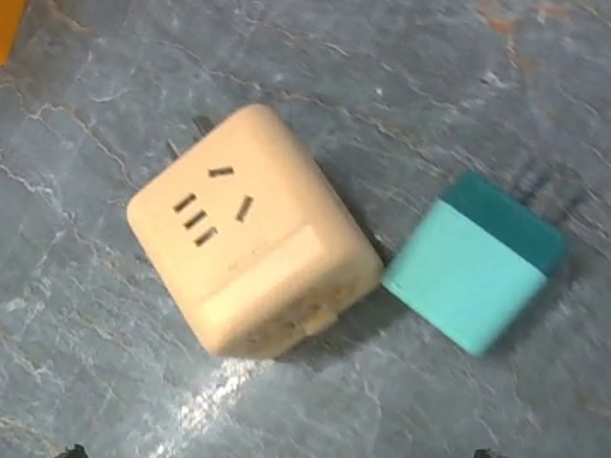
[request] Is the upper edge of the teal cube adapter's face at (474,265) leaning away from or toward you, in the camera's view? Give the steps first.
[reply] Normal (right, down, forward): [-0.27, -0.20, -0.94]
Result: away from me
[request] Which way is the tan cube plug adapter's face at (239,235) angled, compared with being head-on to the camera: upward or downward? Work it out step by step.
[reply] Normal (right, down, forward): [-0.27, -0.23, -0.94]
Result: upward
